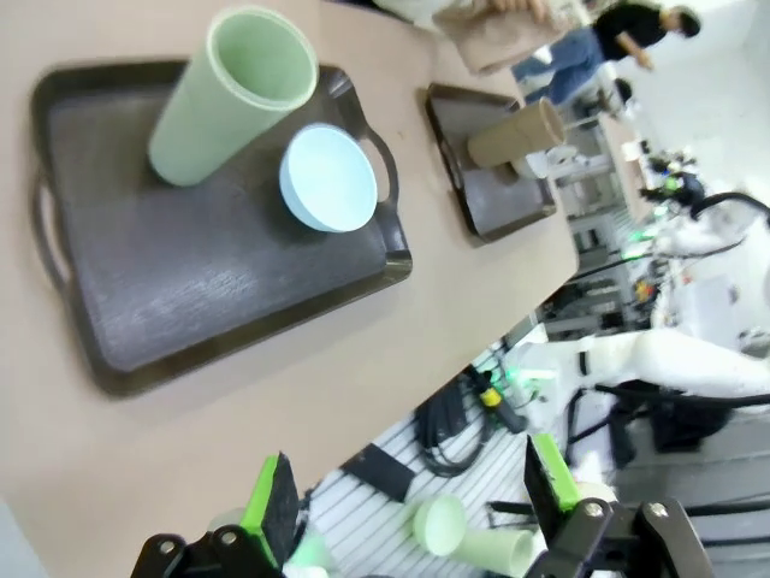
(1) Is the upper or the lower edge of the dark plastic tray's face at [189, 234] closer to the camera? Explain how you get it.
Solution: Normal (right, down, forward): [0.71, -0.17, -0.69]
Result: the lower edge
